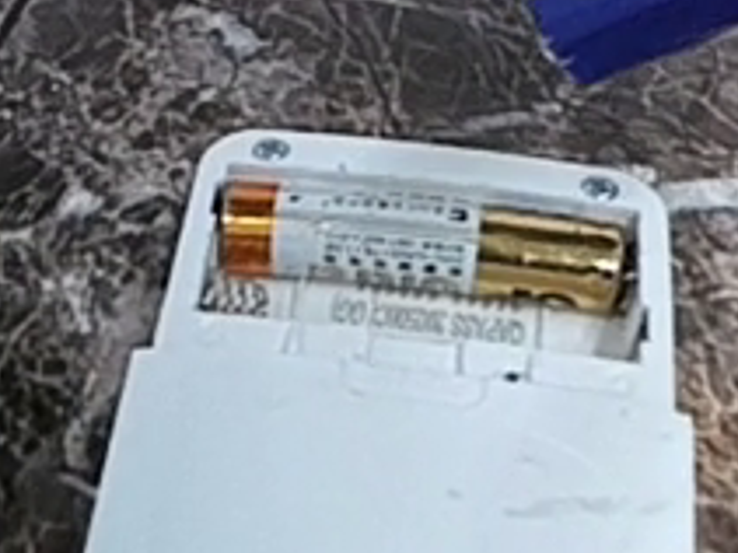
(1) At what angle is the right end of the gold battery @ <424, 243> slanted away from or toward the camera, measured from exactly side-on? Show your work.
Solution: Ends: right <627, 275>; left <219, 222>
Axis, left to right (right, down, forward): [0.99, 0.11, 0.05]
Result: 5° away.
